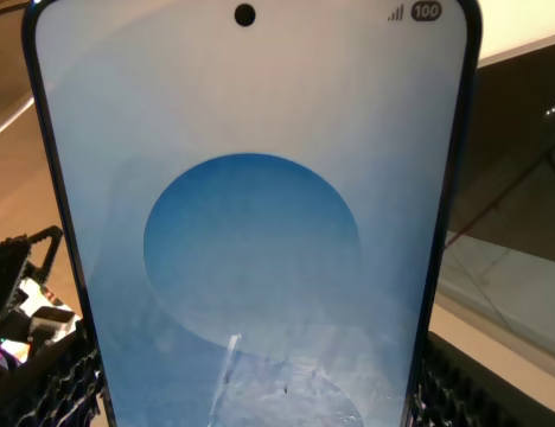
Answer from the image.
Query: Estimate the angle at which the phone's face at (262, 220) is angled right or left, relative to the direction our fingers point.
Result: left by 2 degrees
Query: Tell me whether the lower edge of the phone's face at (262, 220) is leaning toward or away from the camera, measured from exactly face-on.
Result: away
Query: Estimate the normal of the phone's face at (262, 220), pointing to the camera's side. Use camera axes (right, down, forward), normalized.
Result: [0.02, 0.33, -0.94]
